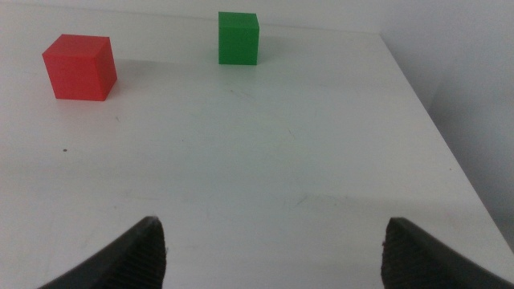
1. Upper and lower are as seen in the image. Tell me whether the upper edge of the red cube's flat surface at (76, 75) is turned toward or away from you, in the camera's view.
Toward
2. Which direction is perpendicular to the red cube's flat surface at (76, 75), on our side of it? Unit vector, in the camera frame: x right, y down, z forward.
(0.02, 0.63, -0.77)
